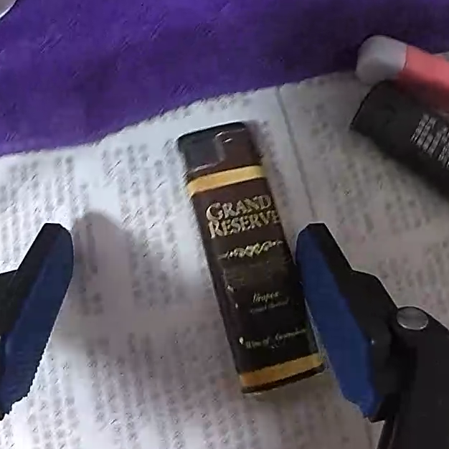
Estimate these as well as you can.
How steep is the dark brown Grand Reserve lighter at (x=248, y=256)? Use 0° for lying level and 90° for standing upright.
2°

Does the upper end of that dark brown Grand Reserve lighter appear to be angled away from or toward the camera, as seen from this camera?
away

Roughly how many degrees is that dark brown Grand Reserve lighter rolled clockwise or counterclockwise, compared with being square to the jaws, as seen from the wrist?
counterclockwise by 18°

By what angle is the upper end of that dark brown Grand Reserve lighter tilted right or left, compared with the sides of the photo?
left by 16°

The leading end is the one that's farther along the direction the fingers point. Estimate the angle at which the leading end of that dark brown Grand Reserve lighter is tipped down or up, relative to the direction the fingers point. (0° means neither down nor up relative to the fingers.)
up by 47°

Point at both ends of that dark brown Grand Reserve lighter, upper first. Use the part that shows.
(x=211, y=127) and (x=283, y=384)

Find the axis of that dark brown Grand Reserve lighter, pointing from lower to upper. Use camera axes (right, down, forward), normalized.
x=-0.26, y=-0.94, z=0.21

